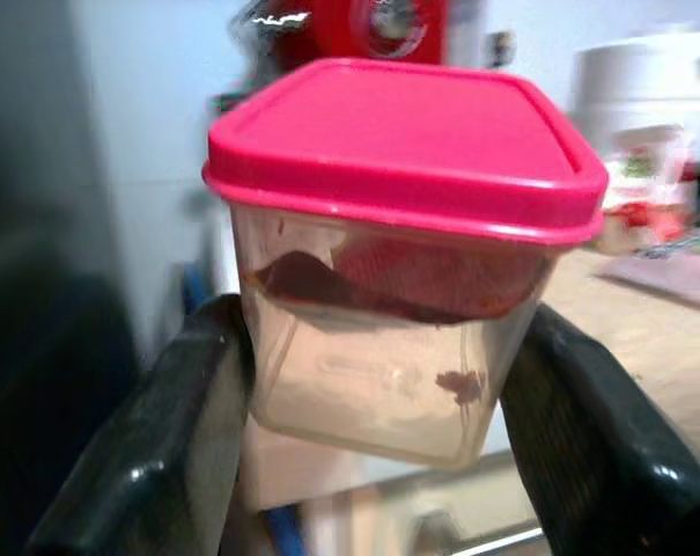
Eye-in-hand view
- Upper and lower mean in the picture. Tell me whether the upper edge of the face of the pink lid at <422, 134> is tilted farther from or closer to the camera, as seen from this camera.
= Farther.
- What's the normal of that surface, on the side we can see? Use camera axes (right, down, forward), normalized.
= [0.06, -0.85, -0.53]
